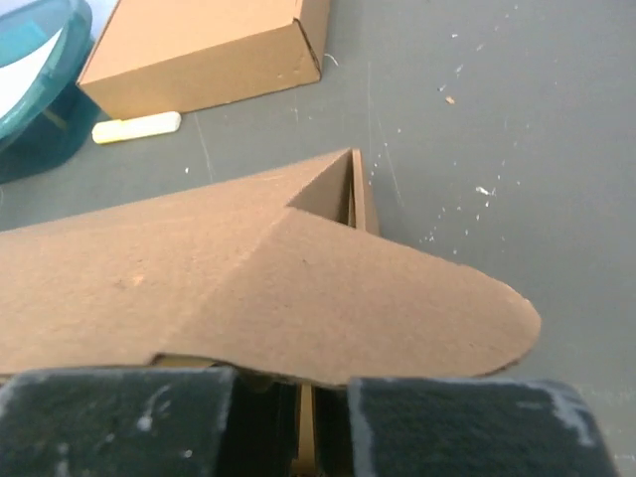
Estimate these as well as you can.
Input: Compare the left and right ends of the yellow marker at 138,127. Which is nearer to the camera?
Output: The right end.
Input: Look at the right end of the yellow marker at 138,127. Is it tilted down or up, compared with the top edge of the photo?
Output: Up.
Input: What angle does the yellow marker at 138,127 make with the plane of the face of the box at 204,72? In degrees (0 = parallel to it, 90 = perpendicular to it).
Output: 1 deg.
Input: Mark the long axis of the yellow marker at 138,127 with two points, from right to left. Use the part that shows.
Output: 181,120 and 91,135
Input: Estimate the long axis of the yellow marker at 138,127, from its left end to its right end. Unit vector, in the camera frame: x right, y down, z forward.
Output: [0.95, -0.03, -0.31]
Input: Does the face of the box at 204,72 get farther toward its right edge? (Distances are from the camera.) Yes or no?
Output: No.
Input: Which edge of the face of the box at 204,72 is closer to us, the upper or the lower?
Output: The upper edge.
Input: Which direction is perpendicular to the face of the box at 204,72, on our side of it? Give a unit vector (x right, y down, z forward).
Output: [-0.12, 0.85, -0.51]
